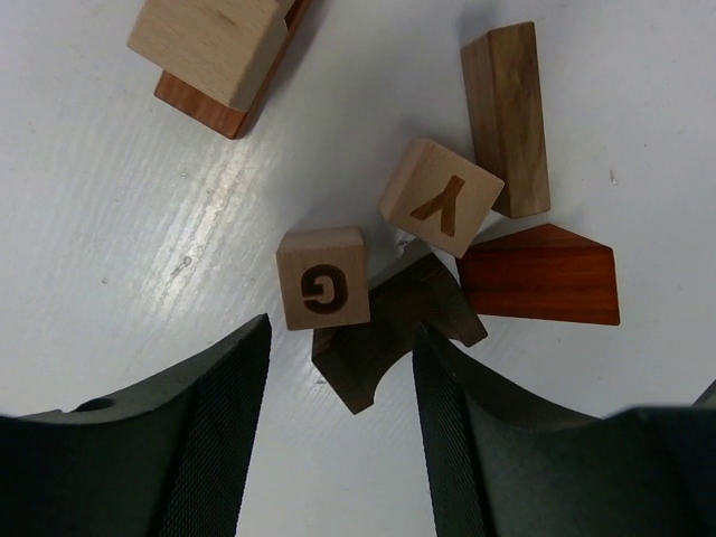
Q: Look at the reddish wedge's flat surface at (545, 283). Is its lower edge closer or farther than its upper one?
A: farther
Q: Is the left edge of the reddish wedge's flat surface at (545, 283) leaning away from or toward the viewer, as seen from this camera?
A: away
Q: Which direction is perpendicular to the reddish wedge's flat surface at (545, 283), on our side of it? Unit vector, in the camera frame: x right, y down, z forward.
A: (-0.63, 0.40, -0.67)
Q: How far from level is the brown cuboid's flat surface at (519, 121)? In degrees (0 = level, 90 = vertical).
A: 3 degrees
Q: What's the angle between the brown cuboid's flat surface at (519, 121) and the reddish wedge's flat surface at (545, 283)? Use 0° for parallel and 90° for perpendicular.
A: 41 degrees
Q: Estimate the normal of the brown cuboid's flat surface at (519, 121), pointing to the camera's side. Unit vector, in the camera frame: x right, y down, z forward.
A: (0.02, 0.30, -0.95)
